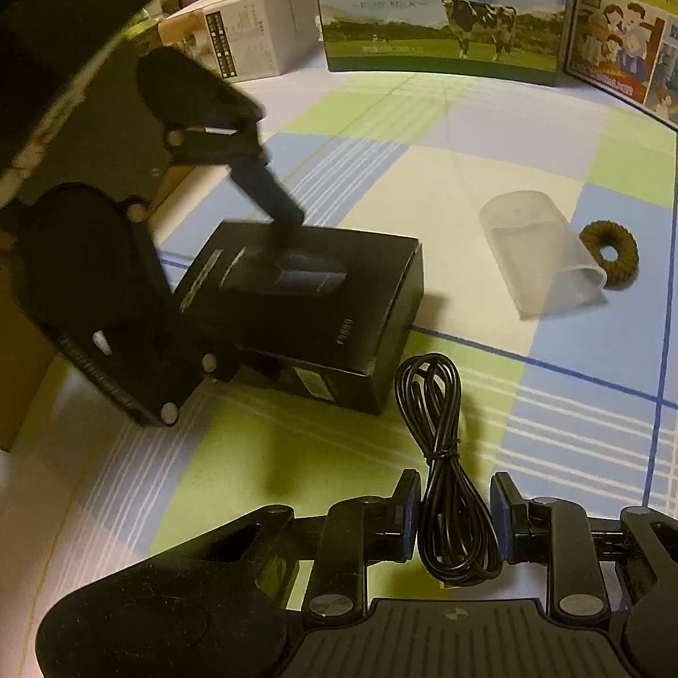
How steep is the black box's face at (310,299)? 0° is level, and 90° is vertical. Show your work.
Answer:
Normal (right, down, forward): x=-0.24, y=-0.48, z=-0.84
Up: x=-0.22, y=-0.54, z=-0.81
Result: 4°.
